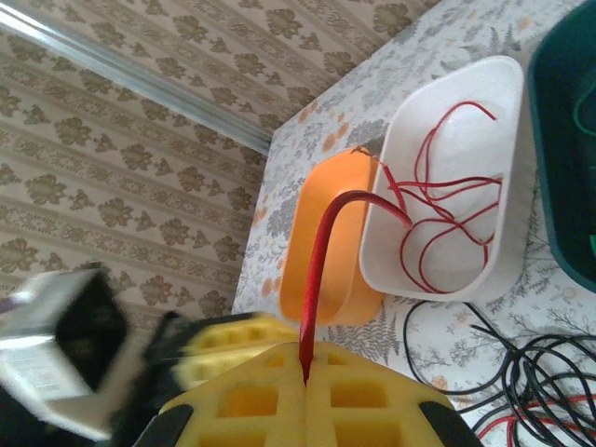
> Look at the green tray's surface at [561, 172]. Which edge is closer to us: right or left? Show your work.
Normal (right, down, forward): x=0.46, y=-0.28, z=-0.84
Result: left
